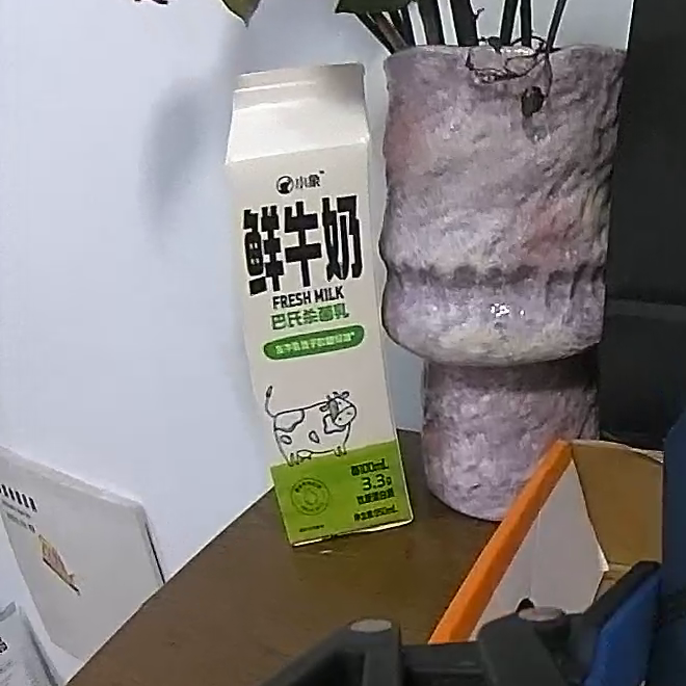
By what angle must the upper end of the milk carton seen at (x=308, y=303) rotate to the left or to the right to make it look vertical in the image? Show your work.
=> Ends: upper (x=295, y=68); lower (x=351, y=535)
Result: turn it 7° right
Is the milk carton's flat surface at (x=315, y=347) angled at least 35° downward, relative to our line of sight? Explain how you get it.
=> Normal (right, down, forward): x=0.04, y=0.29, z=-0.96
Result: no
